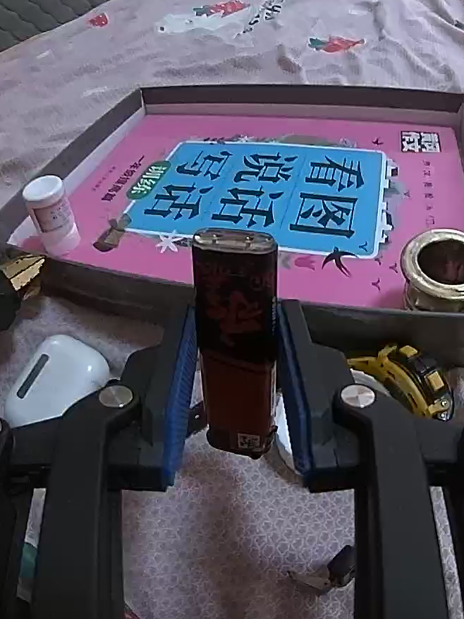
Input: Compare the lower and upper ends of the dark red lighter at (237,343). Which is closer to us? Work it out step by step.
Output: Ends: upper (233,227); lower (241,459)
Axis, lower to upper (right, down, forward): (-0.03, -0.91, -0.42)
Result: the upper end
